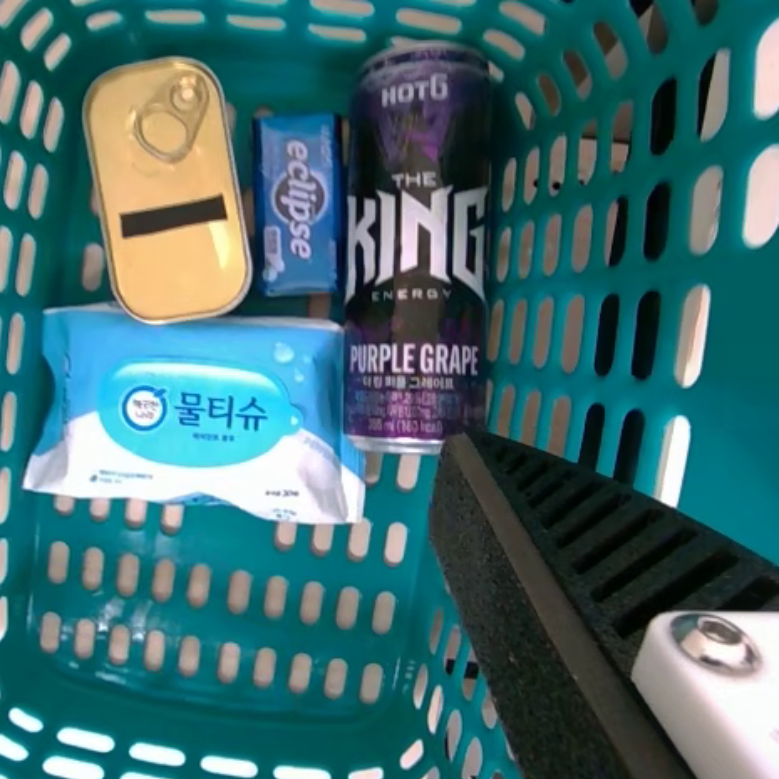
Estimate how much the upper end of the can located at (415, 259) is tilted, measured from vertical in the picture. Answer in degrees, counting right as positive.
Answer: 0
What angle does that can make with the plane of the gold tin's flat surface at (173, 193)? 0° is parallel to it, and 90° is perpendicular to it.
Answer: 4 degrees
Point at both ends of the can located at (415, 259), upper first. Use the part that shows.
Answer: (415, 43) and (414, 453)
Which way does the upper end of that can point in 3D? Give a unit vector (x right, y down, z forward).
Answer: (0.00, -1.00, 0.01)
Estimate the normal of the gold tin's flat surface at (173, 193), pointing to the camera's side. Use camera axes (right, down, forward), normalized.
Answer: (0.19, 0.07, -0.98)
